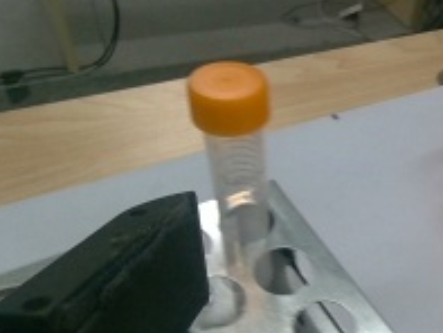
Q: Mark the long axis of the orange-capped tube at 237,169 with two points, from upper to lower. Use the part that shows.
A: 224,61 and 249,273
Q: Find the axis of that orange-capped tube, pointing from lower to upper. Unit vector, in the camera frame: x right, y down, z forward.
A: (-0.10, -0.75, -0.66)
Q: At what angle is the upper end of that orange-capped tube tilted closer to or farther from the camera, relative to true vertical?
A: farther from the camera by 2°
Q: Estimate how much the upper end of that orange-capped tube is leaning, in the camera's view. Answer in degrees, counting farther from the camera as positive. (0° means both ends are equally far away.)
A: -44
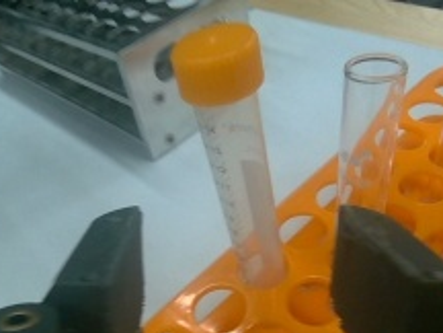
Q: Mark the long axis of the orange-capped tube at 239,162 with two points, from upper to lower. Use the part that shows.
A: 208,26 and 267,287
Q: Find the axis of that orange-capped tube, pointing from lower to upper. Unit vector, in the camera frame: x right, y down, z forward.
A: (-0.21, -0.76, -0.62)
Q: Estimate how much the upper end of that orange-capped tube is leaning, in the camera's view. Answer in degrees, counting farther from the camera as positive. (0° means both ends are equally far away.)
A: -42
